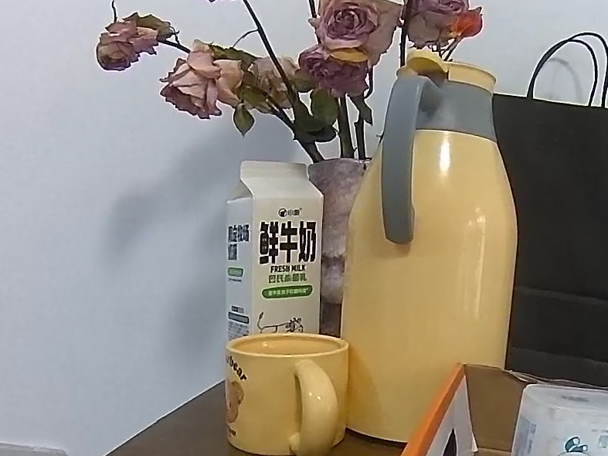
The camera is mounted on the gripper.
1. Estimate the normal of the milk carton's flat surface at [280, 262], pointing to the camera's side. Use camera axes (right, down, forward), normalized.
x=0.44, y=-0.03, z=-0.90
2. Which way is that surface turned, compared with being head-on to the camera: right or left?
right
